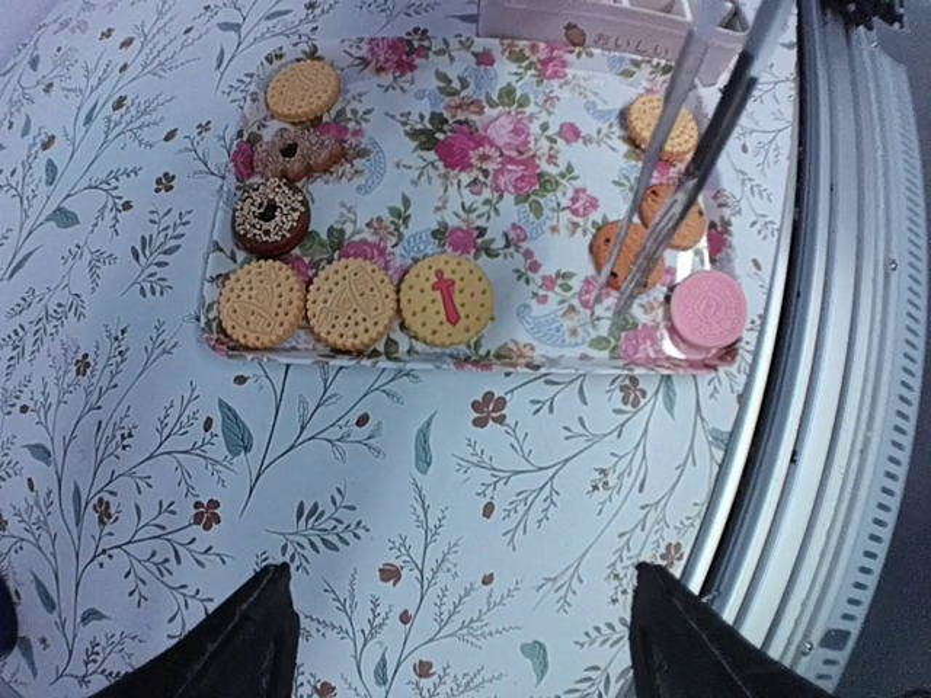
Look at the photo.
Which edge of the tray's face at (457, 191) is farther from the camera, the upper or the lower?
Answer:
the upper edge
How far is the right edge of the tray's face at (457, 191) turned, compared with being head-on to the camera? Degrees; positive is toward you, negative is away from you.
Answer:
-1
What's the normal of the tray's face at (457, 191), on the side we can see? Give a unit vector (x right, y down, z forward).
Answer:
x=0.03, y=-0.18, z=-0.98
